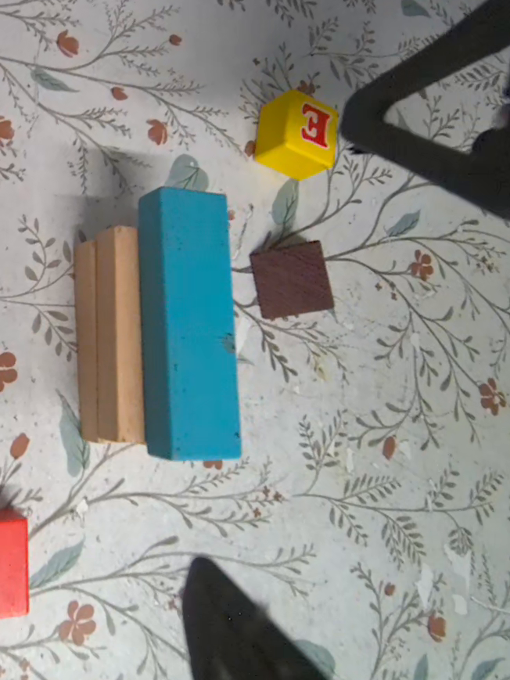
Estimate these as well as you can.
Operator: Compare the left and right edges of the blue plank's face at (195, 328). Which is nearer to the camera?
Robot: left
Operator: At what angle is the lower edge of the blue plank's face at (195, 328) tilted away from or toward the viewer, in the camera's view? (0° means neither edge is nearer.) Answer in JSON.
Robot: {"direction": "toward", "degrees": 7}
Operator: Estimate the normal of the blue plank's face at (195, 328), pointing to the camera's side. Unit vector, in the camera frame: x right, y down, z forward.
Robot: x=0.69, y=-0.08, z=-0.72
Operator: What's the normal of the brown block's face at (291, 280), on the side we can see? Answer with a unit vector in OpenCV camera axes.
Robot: x=-0.02, y=0.08, z=-1.00
